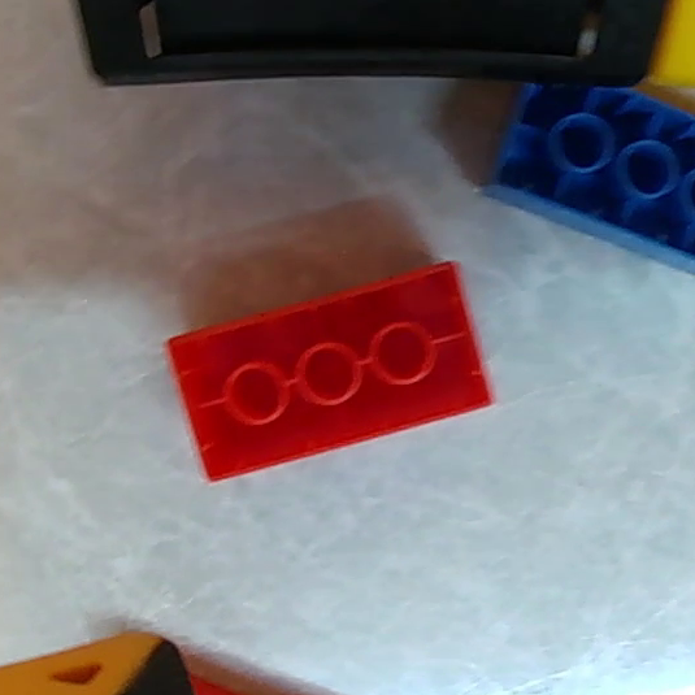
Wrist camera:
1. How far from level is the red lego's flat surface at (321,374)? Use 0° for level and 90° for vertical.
1°.
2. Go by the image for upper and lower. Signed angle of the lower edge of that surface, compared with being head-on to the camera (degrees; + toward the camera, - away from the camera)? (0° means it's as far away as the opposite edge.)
-5
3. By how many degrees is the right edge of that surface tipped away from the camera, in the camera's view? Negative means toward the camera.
-2
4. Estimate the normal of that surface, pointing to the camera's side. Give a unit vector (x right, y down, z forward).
[0.00, 0.05, -1.00]
